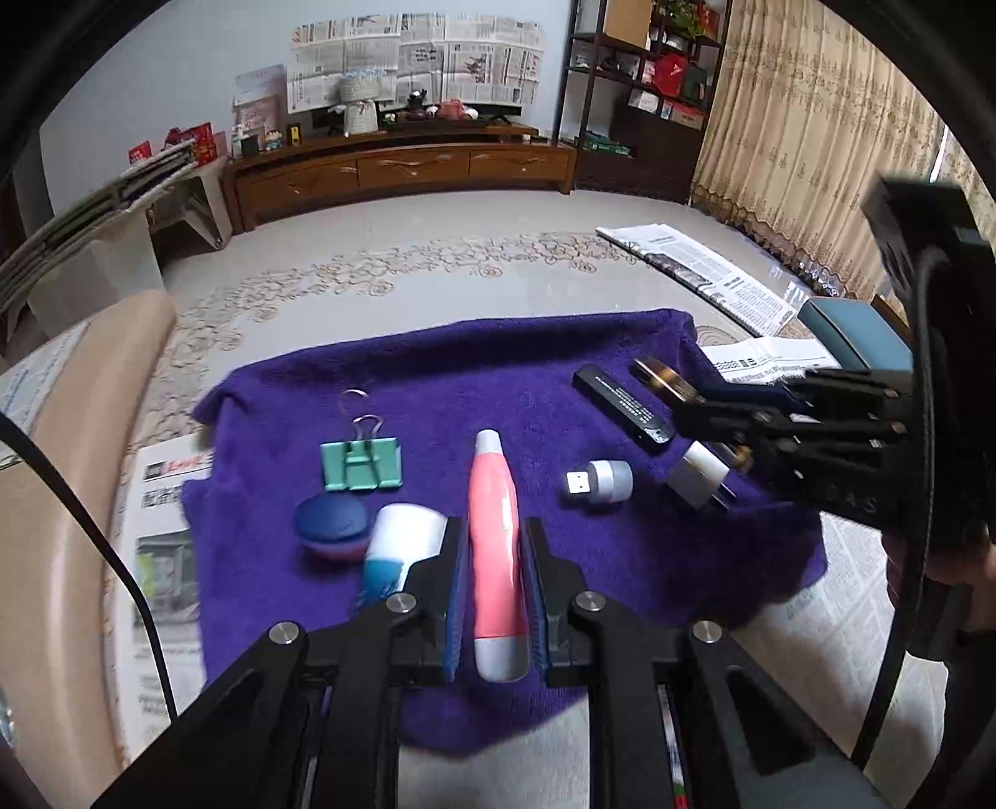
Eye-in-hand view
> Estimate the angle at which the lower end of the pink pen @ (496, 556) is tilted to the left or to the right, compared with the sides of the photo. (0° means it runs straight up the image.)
3 deg right.
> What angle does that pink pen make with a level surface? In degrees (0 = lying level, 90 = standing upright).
6 deg.
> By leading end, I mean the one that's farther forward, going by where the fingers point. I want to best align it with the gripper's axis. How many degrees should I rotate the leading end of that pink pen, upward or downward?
Turn it 42 deg down.
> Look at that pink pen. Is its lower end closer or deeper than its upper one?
Closer.
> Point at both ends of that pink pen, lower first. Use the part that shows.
(503, 682) and (488, 429)
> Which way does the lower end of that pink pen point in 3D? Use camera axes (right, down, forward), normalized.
x=0.06, y=0.80, z=-0.60
